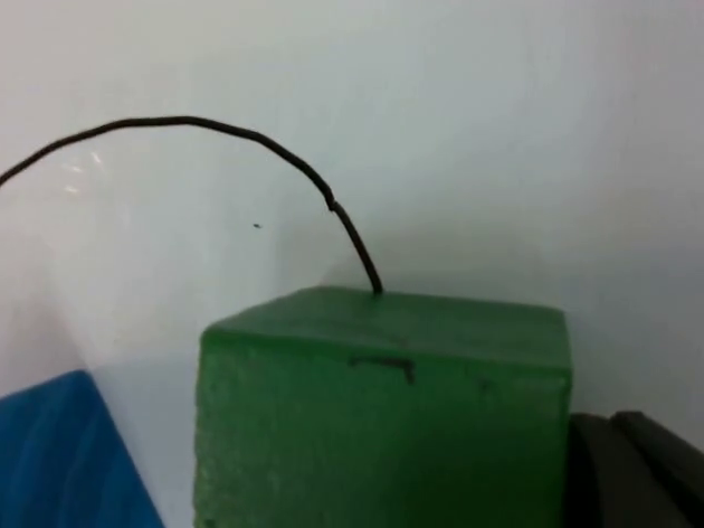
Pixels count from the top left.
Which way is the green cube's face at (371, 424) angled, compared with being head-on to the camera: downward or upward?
down

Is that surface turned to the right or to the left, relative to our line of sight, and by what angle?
left by 12 degrees

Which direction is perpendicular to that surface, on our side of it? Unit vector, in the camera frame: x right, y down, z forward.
[-0.23, 0.08, -0.97]

